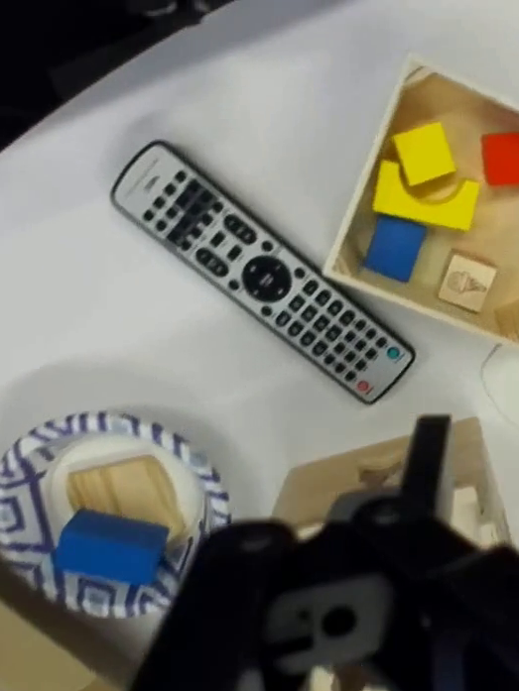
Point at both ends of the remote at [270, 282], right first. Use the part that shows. [393, 386] and [128, 162]
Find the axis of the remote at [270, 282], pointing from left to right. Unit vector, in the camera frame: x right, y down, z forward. x=0.76, y=0.65, z=0.02
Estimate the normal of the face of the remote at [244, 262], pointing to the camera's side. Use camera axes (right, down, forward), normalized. x=-0.27, y=0.30, z=-0.92
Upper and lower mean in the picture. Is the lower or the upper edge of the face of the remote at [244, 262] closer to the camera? upper
